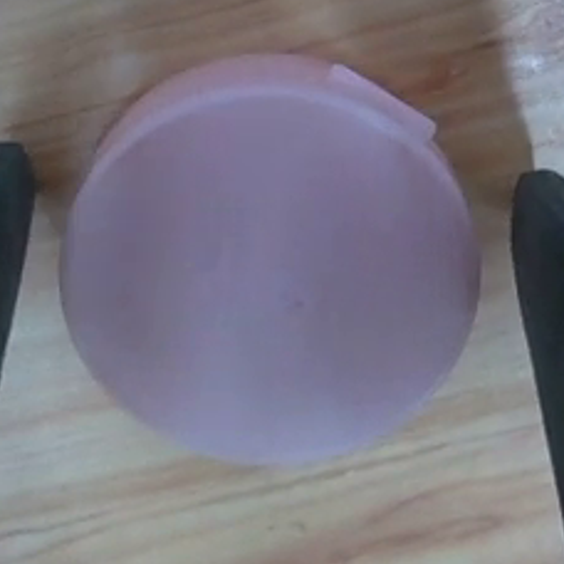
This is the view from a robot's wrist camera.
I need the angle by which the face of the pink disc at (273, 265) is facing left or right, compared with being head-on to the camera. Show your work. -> Normal (right, down, forward): (0.00, 0.45, -0.89)
Result: 1 degree left
